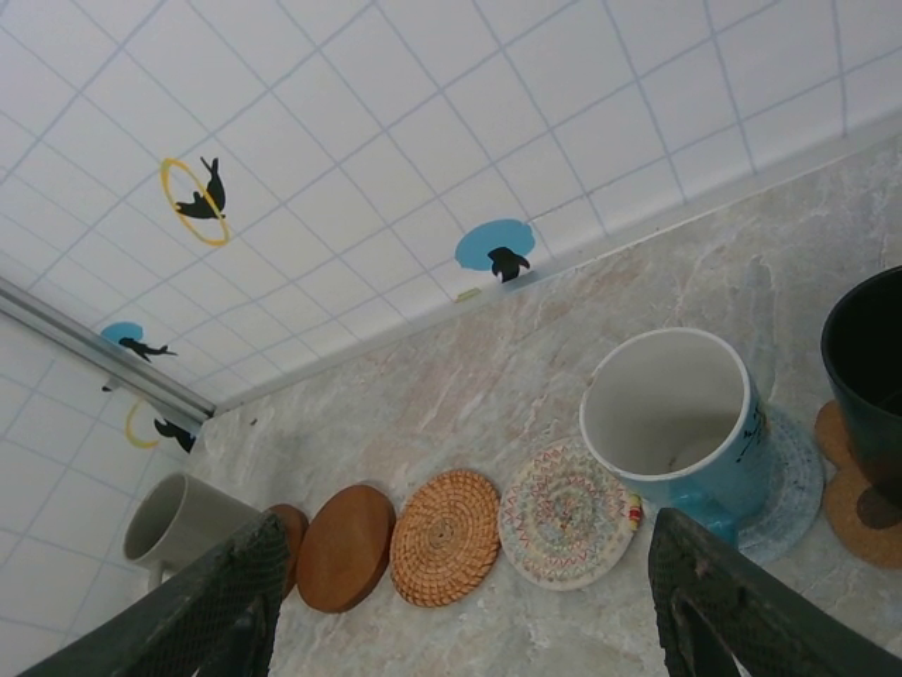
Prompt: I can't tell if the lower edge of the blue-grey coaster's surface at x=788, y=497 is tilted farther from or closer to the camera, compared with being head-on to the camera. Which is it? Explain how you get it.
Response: Normal (right, down, forward): [-0.59, -0.56, -0.58]
Result: Closer

